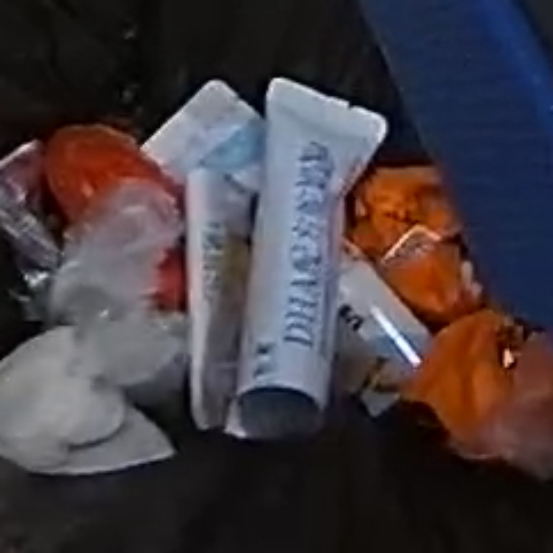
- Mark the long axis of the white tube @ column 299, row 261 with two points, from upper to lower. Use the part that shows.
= column 321, row 80 and column 270, row 440
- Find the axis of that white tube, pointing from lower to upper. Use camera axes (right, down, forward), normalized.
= [0.09, -0.77, 0.63]
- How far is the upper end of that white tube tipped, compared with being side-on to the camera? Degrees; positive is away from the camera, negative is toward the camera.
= 40
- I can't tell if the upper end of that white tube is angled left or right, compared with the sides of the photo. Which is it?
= right
